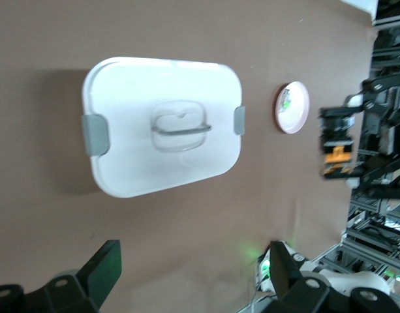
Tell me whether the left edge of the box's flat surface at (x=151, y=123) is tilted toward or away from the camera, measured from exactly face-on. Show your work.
Normal (right, down, forward): [0.58, 0.18, -0.79]
Result: Toward
